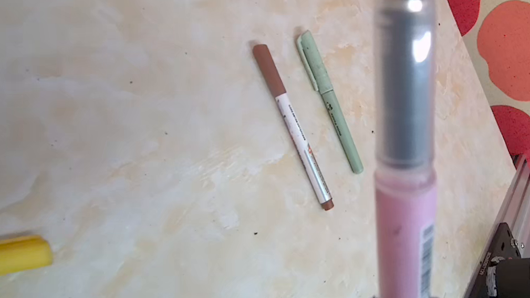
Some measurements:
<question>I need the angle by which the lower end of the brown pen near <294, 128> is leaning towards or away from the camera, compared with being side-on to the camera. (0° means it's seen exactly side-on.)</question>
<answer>Away from the camera by 2 degrees</answer>
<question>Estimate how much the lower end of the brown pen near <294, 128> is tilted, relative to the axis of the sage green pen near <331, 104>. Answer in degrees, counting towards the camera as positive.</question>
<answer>1</answer>
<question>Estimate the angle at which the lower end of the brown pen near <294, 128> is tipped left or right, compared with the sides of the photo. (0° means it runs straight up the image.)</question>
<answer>Right by 24 degrees</answer>
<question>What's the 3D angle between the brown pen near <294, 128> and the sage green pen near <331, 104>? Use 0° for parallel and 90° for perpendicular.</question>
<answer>1 degree</answer>
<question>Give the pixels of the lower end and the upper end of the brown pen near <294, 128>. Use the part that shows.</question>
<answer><329, 208> and <257, 44></answer>
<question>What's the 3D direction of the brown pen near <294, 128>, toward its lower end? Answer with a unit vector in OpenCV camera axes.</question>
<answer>[0.42, 0.91, 0.04]</answer>
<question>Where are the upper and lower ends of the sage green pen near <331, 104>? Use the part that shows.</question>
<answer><301, 33> and <360, 172></answer>
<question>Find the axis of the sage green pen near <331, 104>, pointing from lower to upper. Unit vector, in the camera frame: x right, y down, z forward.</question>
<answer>[-0.42, -0.90, -0.05]</answer>
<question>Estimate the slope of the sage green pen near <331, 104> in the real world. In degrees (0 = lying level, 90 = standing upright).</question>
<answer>2 degrees</answer>
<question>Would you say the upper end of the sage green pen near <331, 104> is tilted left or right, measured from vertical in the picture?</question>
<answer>Left</answer>
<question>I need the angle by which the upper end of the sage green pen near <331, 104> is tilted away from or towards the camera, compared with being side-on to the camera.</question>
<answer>Towards the camera by 1 degree</answer>
